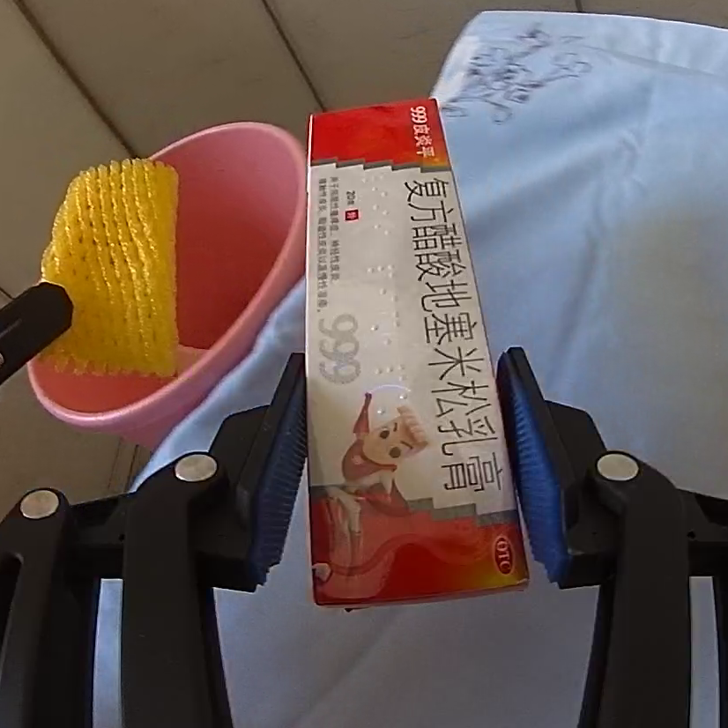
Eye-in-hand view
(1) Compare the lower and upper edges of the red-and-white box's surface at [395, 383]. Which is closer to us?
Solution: Lower.
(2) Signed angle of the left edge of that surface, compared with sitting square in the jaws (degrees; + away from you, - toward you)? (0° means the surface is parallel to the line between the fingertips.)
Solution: 4
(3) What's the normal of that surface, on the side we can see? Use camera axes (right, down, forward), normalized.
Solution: x=-0.13, y=-0.39, z=-0.91
